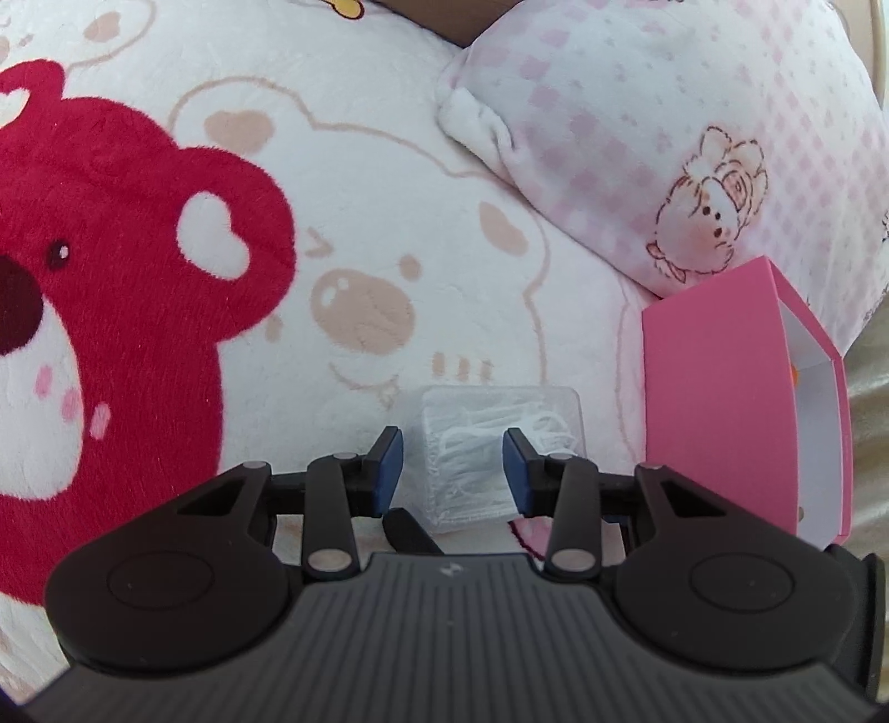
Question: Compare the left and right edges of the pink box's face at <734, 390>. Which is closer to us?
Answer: right

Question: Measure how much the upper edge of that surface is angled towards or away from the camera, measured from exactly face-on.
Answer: 11 deg away

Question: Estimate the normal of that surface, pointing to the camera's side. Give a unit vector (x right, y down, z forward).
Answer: [-0.89, -0.23, -0.38]

